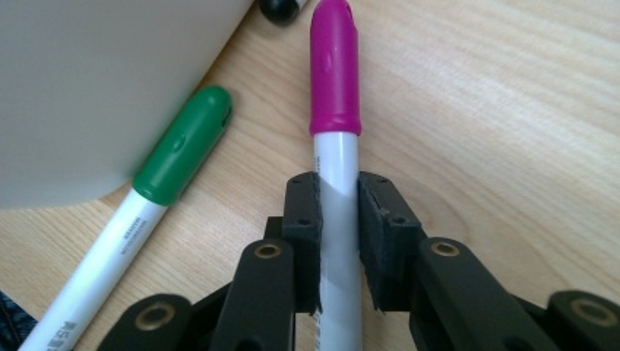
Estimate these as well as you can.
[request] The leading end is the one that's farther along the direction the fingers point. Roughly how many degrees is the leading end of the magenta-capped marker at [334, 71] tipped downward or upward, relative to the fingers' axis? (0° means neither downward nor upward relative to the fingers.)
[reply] up by 69 deg
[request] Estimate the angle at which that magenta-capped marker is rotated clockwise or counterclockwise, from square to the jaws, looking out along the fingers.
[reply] CCW by 2 deg
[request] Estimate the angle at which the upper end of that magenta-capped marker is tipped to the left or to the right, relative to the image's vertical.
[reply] left by 2 deg
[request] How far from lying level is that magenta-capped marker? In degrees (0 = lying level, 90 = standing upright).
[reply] 2 deg
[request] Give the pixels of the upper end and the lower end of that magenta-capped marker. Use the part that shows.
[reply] [332, 0] and [335, 134]
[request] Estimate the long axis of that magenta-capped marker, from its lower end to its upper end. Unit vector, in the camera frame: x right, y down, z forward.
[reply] x=-0.02, y=-1.00, z=0.04
